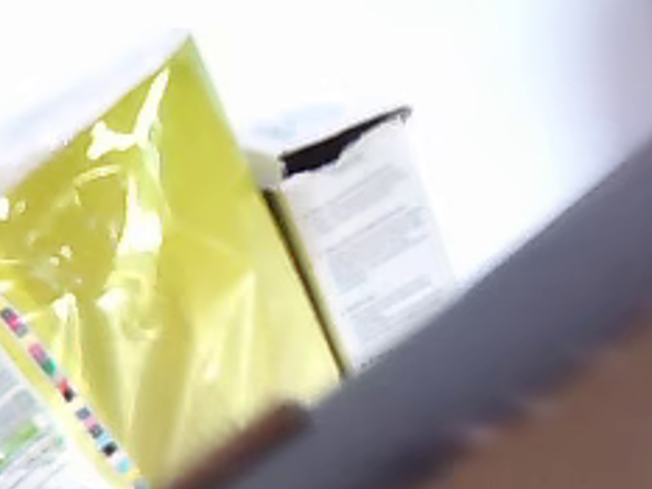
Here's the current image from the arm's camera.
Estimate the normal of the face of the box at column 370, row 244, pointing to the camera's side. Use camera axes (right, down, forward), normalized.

x=0.55, y=0.11, z=-0.83

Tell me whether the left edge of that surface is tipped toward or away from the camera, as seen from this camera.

toward the camera

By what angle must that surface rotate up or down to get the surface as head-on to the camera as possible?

turn it 8 degrees up

